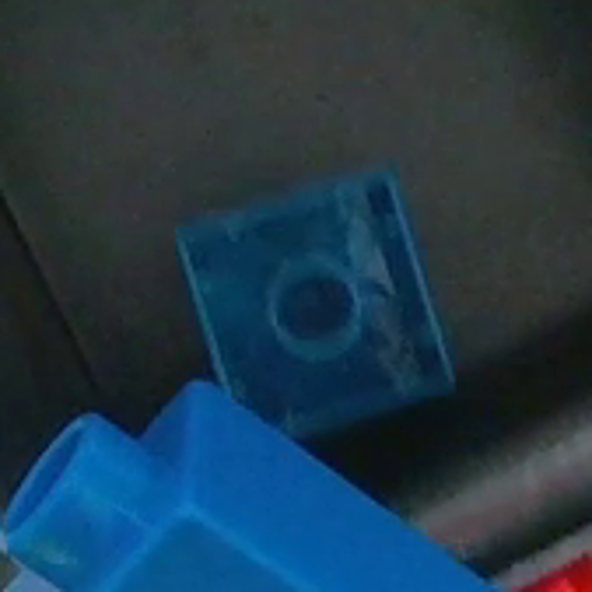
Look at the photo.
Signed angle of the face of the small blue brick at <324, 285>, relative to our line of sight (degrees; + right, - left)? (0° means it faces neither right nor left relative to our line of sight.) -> 0
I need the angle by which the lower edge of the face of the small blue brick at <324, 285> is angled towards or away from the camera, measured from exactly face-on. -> away from the camera by 2°
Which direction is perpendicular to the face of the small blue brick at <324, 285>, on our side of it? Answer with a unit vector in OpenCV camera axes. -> (-0.02, 0.05, -1.00)
